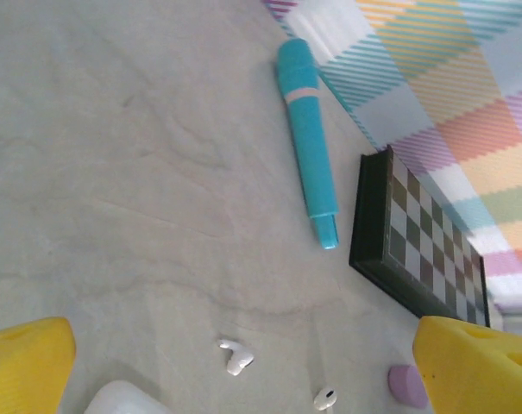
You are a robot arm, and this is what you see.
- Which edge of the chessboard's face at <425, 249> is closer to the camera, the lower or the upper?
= lower
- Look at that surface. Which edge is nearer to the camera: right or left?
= left
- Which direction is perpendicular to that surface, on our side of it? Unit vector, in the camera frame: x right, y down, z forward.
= x=0.69, y=-0.23, z=-0.69
